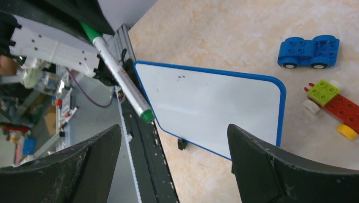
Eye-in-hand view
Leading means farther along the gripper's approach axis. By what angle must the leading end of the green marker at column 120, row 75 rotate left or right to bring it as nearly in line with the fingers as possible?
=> Turn it 36 deg right
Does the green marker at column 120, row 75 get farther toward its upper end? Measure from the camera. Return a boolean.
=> True
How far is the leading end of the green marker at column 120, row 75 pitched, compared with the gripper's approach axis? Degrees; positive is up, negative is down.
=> 14
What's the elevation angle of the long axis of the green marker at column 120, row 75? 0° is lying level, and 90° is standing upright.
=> 13 deg
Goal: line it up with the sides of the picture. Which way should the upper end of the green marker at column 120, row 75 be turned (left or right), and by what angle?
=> Turn it 34 deg right
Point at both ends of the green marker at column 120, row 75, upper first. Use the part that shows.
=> column 84, row 20 and column 151, row 122
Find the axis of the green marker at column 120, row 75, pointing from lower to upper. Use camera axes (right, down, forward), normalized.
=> [-0.57, -0.74, 0.36]
